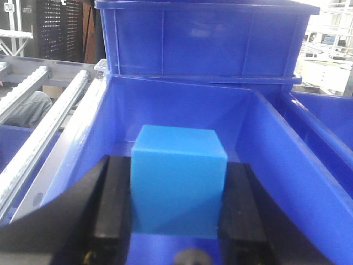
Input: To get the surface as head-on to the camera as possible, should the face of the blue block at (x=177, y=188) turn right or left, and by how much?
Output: turn it right by 2 degrees
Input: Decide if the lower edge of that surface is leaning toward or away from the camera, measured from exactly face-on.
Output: away
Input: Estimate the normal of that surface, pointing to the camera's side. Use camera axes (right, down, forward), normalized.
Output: [-0.03, 0.39, -0.92]
